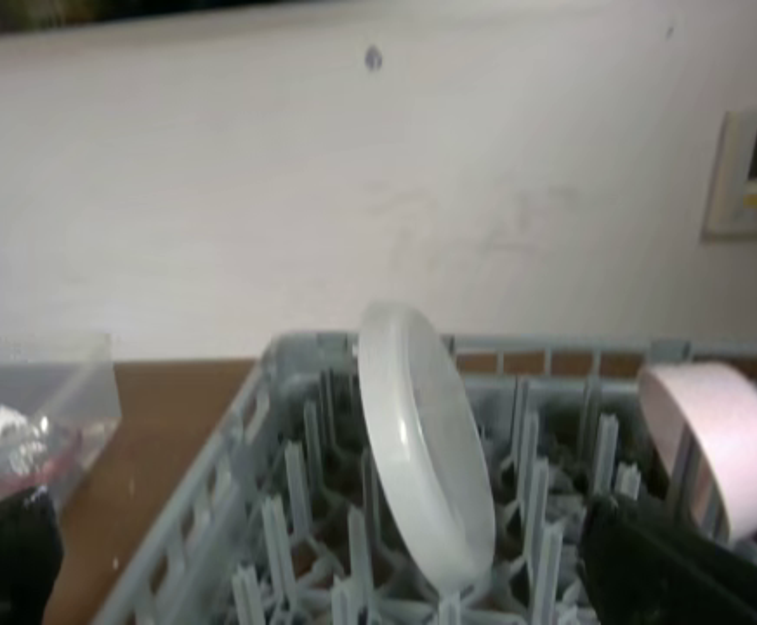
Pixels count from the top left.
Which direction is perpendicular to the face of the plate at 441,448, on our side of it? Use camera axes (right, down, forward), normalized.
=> [0.90, -0.34, -0.26]
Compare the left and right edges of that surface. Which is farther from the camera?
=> right
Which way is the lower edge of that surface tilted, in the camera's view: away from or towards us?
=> towards
